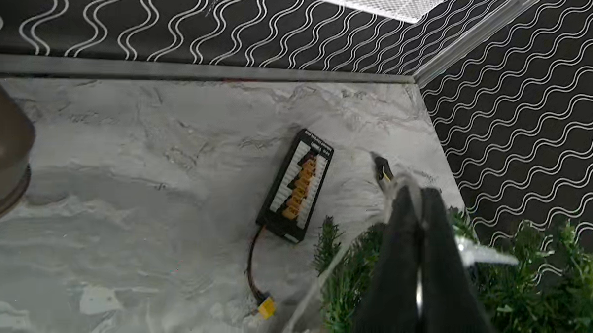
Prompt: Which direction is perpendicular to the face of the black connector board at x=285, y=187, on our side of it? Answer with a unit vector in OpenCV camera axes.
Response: (0.52, -0.31, -0.80)

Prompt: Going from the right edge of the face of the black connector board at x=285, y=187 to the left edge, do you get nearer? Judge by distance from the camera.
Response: yes

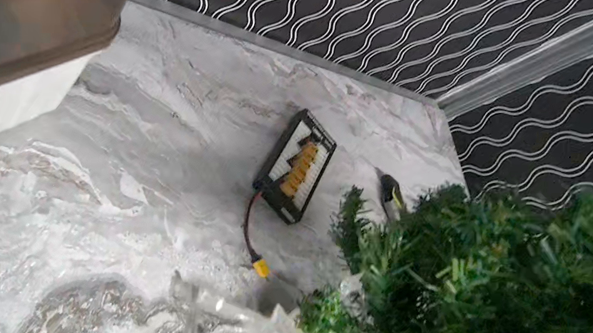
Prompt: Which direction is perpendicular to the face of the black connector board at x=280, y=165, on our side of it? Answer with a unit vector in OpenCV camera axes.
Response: (0.68, -0.30, -0.67)

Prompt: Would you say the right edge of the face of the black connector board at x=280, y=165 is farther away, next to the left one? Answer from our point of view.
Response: yes

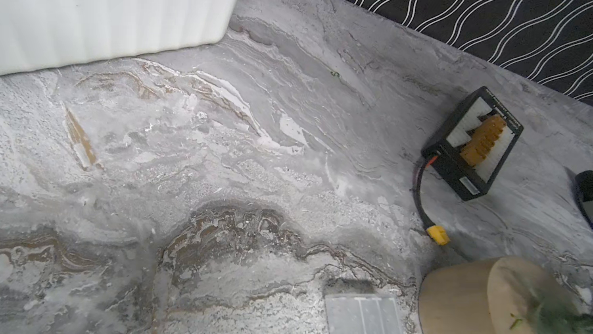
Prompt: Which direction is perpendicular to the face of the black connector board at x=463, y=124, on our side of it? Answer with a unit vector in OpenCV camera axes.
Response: (0.50, -0.49, -0.72)

